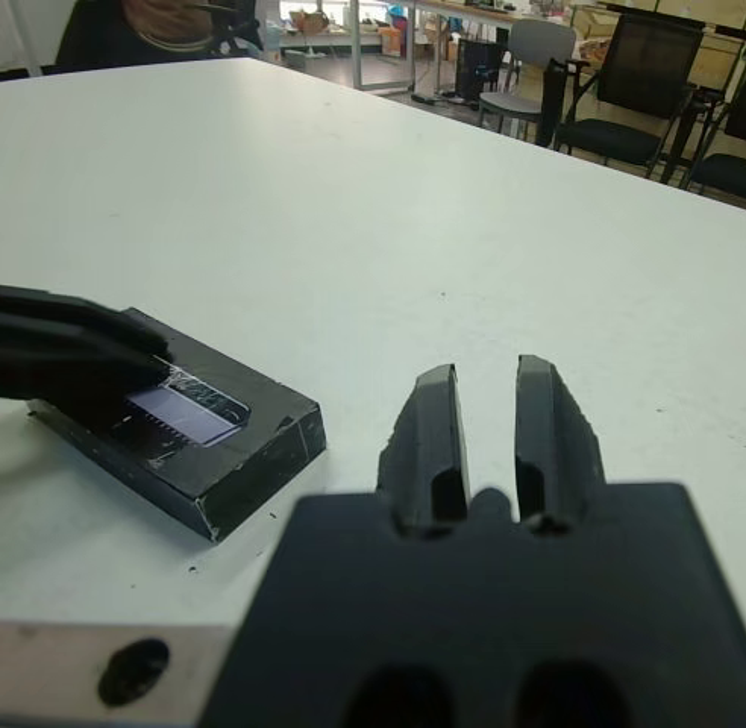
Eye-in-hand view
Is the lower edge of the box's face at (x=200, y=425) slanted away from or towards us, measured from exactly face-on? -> towards us
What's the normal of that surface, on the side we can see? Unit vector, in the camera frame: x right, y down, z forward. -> [-0.02, -0.76, -0.64]
